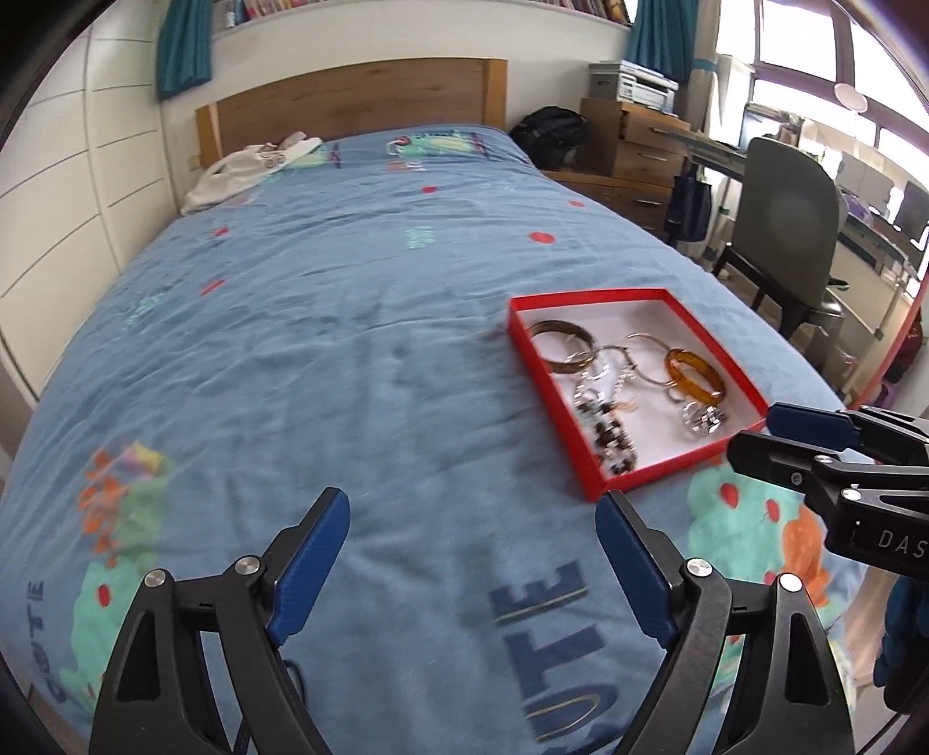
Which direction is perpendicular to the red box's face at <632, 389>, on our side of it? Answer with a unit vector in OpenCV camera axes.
x=-0.02, y=-0.70, z=-0.72
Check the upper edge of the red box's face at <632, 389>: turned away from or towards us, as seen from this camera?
away from us
